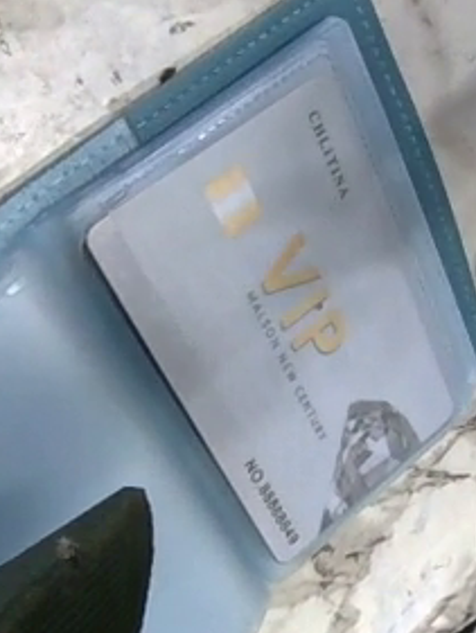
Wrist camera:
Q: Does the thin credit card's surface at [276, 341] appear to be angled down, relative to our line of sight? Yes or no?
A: Yes.
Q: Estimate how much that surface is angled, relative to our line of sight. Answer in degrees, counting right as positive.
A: 37
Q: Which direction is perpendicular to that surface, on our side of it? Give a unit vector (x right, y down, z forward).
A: [0.55, 0.21, -0.81]
